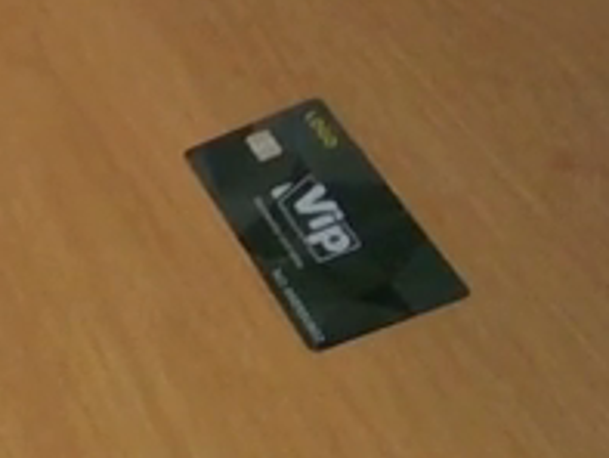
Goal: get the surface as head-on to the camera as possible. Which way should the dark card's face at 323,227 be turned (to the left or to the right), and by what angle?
turn it left by 1°
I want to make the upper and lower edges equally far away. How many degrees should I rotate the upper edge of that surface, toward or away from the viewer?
turn it toward the viewer by 26°
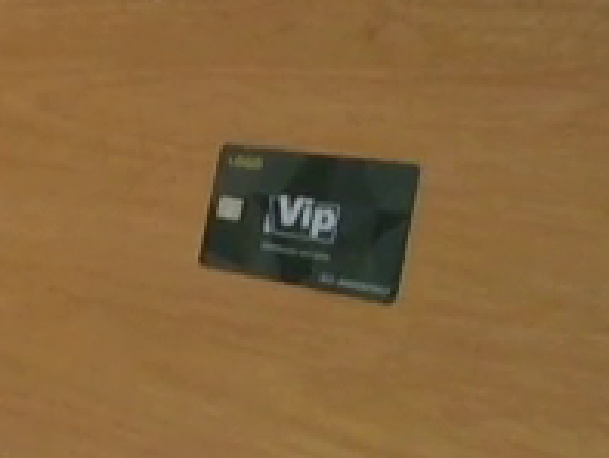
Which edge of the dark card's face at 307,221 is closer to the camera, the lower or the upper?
lower
